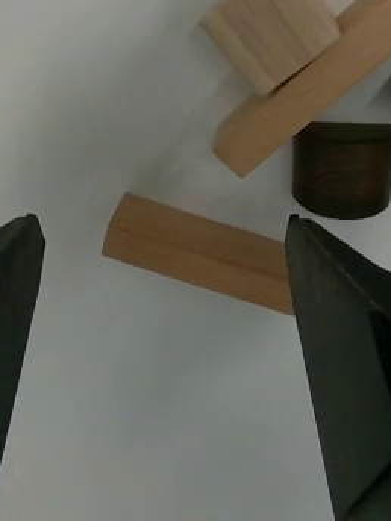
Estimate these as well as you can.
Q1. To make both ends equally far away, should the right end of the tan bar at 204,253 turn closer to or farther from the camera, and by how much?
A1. turn it closer to the camera by 1 deg

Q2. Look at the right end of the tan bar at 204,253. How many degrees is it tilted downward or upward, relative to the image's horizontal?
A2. down by 20 deg

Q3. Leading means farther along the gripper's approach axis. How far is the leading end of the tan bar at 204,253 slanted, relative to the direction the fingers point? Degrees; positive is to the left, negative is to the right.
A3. 72

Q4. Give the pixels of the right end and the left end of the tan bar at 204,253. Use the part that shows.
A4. 299,288 and 110,220

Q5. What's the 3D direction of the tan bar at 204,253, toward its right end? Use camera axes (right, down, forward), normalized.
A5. (0.94, 0.33, 0.01)

